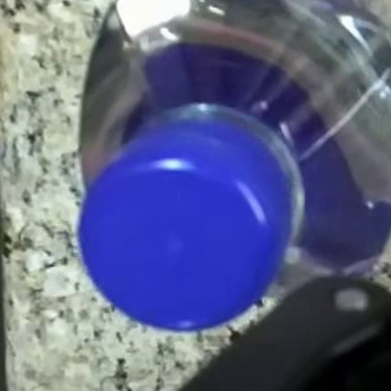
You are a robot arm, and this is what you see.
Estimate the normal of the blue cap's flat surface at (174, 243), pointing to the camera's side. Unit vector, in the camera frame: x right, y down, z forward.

x=-0.18, y=0.29, z=-0.94

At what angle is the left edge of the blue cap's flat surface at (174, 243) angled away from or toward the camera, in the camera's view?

away by 12°

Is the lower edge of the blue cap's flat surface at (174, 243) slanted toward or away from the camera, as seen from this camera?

away

